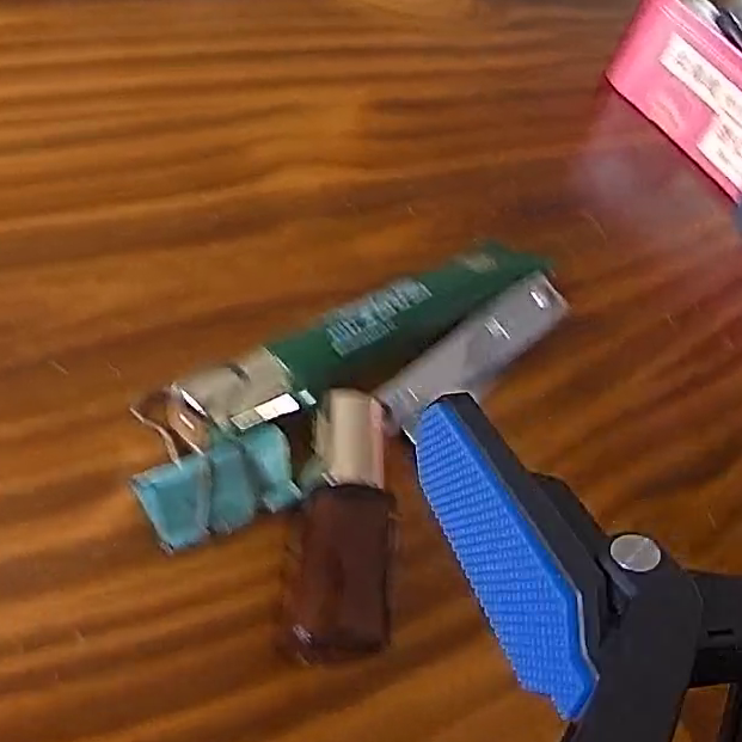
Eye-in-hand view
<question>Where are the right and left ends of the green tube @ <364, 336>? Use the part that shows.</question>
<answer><538, 240> and <184, 422></answer>
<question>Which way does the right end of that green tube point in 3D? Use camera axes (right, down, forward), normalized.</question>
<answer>x=0.72, y=-0.39, z=0.58</answer>
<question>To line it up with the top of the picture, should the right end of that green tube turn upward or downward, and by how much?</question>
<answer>Turn it down by 27°</answer>
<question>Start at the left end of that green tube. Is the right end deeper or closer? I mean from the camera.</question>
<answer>Deeper</answer>
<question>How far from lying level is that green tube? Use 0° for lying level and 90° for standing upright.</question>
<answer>0°</answer>
